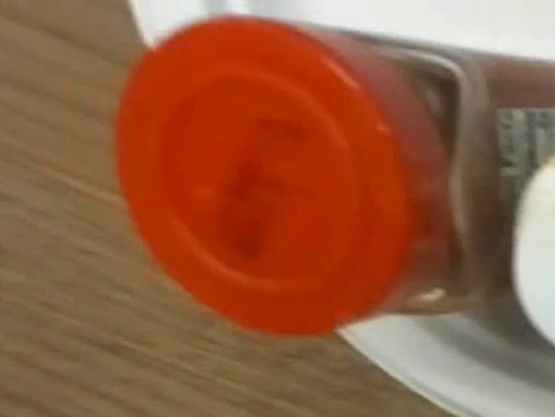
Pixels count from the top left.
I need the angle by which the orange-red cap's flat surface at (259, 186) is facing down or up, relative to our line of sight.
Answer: Down by 8 deg
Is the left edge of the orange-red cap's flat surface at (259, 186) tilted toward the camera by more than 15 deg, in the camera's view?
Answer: No
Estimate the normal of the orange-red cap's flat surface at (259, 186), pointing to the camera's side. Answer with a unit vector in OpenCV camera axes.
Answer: x=-0.50, y=0.13, z=-0.86
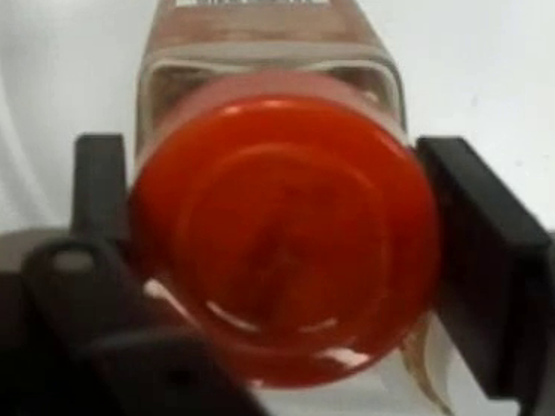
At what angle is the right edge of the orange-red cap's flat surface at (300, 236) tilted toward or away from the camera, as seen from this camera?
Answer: Away from the camera by 7 deg
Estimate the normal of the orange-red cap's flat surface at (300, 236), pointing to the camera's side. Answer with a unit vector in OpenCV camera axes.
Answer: x=0.09, y=0.26, z=-0.96
